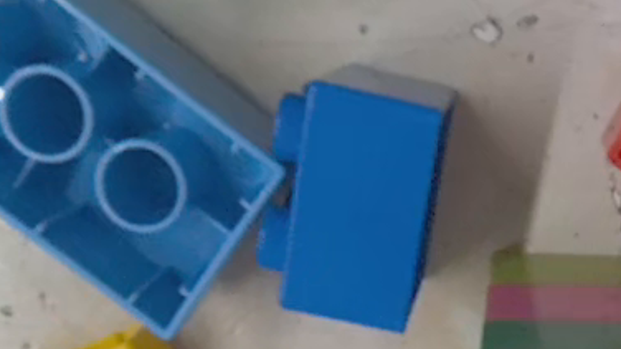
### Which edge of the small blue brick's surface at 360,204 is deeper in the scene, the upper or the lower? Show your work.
Normal (right, down, forward): [-0.16, 0.20, -0.97]
Result: the lower edge

